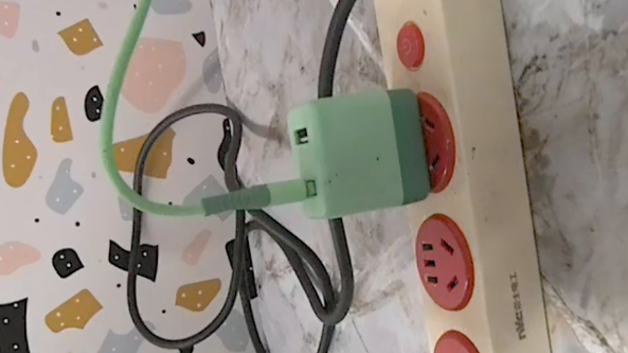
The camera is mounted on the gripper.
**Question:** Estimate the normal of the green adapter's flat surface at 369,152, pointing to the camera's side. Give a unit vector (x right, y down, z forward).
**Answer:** x=0.37, y=-0.02, z=-0.93

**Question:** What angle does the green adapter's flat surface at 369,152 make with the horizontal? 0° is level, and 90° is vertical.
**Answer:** 87°

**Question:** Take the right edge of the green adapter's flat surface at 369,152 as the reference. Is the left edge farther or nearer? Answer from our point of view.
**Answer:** nearer

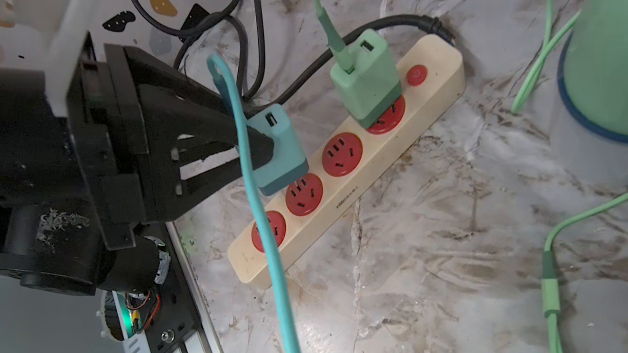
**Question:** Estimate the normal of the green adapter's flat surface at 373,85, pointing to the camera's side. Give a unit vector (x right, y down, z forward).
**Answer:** x=0.48, y=0.57, z=-0.67

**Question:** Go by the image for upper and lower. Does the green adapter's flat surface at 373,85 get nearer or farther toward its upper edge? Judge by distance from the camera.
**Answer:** nearer

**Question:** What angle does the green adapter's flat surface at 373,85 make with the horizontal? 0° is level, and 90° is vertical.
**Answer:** 87°

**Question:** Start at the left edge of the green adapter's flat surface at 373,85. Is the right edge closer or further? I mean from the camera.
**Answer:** further

